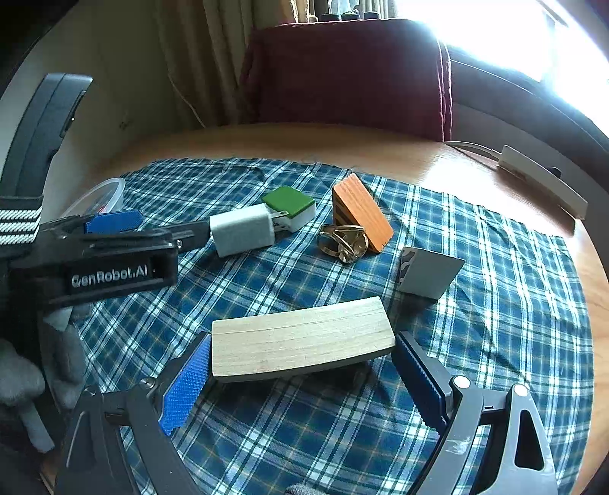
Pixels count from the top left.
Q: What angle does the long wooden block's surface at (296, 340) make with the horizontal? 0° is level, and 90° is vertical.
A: 3 deg
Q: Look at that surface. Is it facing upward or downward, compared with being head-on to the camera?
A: Up
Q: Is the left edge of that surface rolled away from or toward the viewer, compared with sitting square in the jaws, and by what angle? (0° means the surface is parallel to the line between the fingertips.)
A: 2 deg away
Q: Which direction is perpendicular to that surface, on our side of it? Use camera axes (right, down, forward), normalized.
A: (-0.03, -0.70, -0.72)
